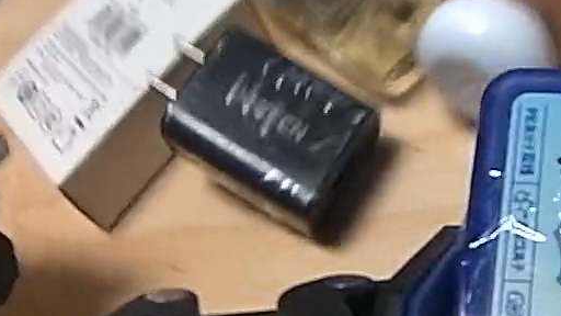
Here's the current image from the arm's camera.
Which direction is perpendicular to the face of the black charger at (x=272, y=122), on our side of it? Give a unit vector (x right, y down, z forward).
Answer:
[-0.22, -0.34, -0.91]
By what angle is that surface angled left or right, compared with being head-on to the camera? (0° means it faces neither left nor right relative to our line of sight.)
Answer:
14° left.
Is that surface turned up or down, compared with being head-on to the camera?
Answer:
Up.
